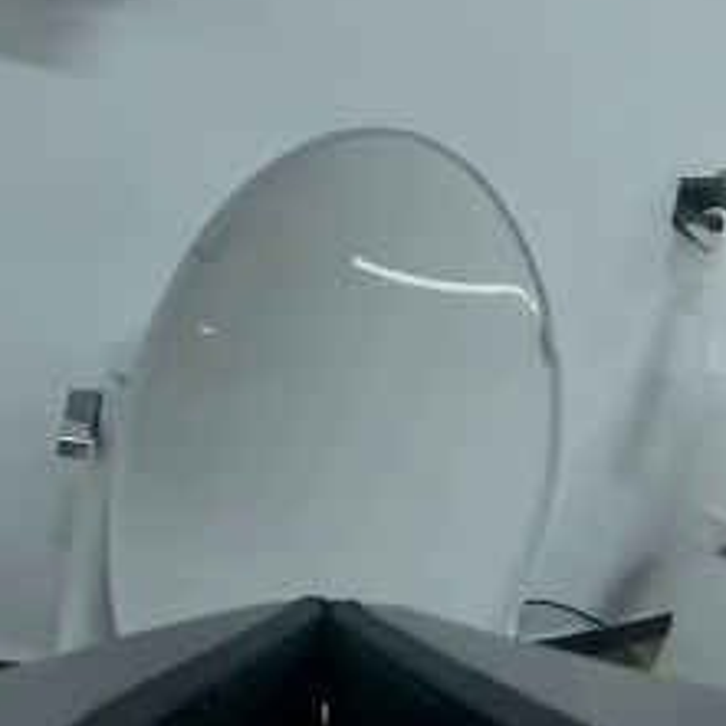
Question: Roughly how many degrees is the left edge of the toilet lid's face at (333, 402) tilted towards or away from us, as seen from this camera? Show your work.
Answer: Normal (right, down, forward): [0.46, 0.03, -0.89]
Result: 24° towards us

